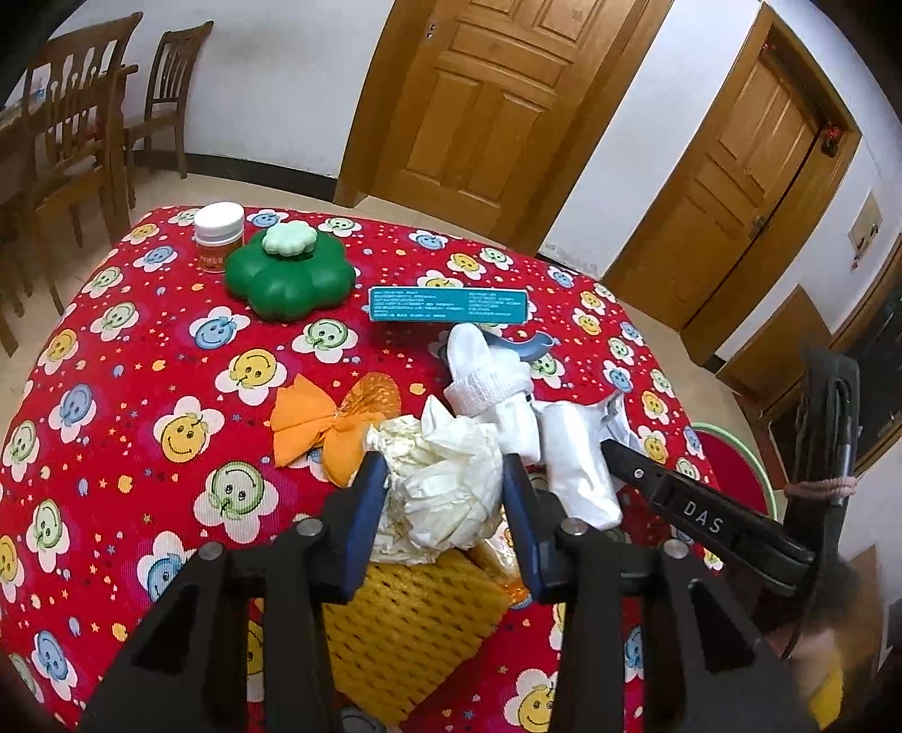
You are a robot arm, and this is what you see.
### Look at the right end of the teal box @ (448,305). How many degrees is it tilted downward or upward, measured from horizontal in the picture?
downward by 1°

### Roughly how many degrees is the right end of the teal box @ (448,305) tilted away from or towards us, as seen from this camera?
0°

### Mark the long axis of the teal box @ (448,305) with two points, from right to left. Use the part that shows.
(527,307) and (369,304)

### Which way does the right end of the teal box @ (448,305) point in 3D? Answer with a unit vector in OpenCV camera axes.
(1.00, 0.02, 0.00)

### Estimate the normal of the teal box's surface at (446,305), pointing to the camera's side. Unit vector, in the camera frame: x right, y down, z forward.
(0.00, 0.14, -0.99)

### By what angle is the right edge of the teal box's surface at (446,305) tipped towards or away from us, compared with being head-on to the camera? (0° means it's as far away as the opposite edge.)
towards us by 1°

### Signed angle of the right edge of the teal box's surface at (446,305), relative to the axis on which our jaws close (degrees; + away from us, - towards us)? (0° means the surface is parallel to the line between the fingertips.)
-1

